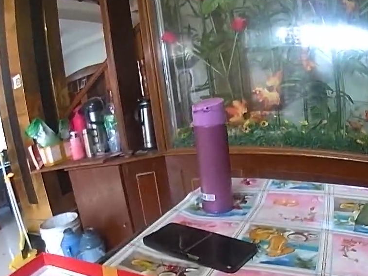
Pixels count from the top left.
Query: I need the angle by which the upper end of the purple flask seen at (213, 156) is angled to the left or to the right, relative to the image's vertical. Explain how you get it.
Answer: Ends: upper (205, 98); lower (219, 213)
Result: 7 degrees left
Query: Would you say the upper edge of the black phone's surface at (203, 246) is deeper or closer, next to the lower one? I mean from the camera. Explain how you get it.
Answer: Normal (right, down, forward): x=-0.08, y=-0.99, z=-0.15
Result: deeper
